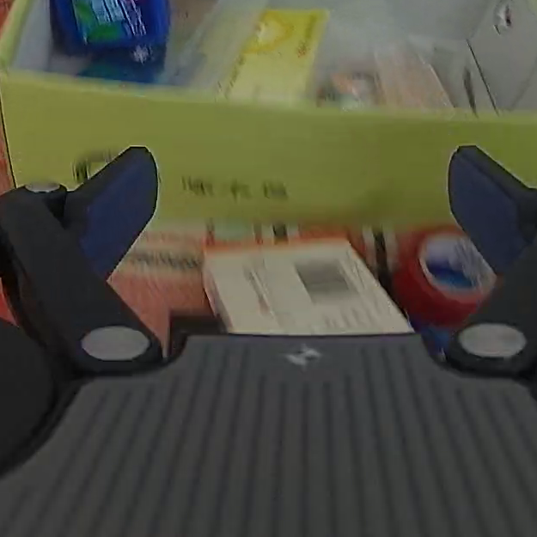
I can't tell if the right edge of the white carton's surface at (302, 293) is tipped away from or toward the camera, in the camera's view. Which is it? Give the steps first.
Normal (right, down, forward): x=0.11, y=-0.79, z=-0.60
Result: away from the camera
